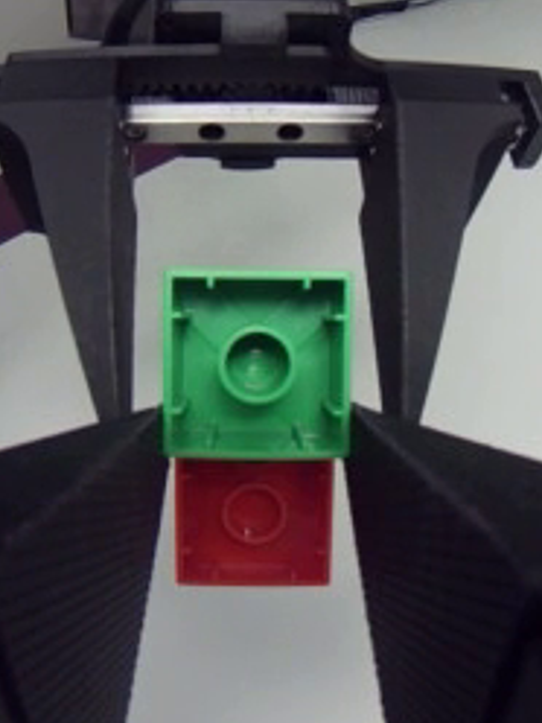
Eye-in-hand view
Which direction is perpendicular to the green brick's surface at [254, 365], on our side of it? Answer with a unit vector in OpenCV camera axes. [0.13, 0.05, -0.99]
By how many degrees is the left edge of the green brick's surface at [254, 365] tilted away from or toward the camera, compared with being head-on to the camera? toward by 6 deg
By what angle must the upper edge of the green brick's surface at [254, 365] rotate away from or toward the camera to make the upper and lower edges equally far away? turn it away from the camera by 3 deg
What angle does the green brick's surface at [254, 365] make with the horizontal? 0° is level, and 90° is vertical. 55 deg
